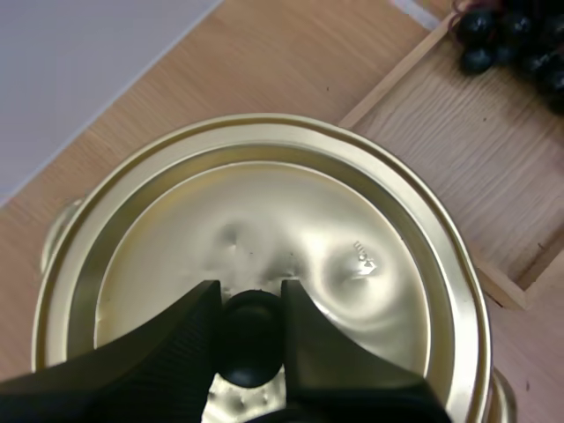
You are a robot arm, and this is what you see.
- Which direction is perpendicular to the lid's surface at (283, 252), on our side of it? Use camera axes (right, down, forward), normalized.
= (-0.04, -0.07, -1.00)
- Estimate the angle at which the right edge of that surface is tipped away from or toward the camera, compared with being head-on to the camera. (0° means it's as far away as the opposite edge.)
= Toward the camera by 2 degrees
